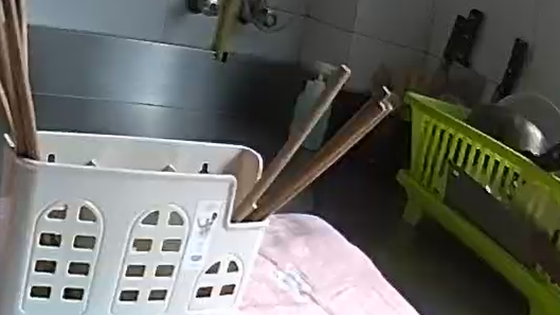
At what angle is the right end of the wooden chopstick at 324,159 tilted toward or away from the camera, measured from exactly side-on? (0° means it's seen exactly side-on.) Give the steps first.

Ends: right 394,92; left 250,224
Axis, left to right (right, down, forward): [0.73, -0.63, -0.28]
Result: 14 deg toward

